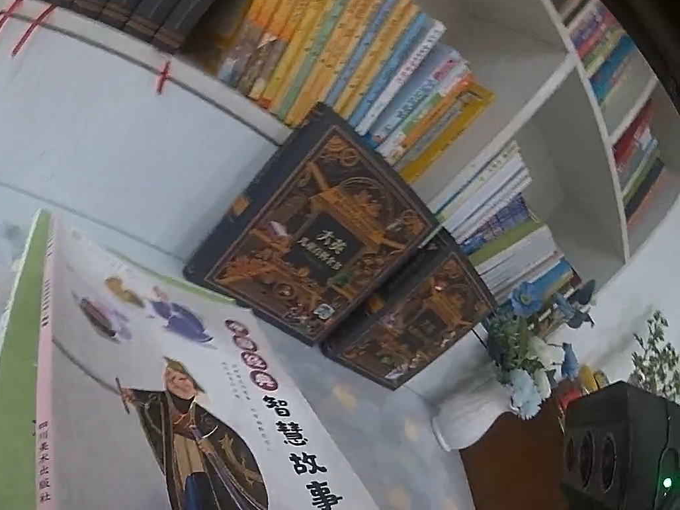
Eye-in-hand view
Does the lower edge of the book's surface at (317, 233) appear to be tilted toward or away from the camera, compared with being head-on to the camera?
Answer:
away
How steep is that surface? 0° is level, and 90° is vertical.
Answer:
87 deg
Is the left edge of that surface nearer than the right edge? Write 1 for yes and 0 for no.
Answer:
1
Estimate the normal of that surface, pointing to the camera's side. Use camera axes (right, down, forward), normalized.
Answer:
x=0.36, y=0.53, z=-0.77
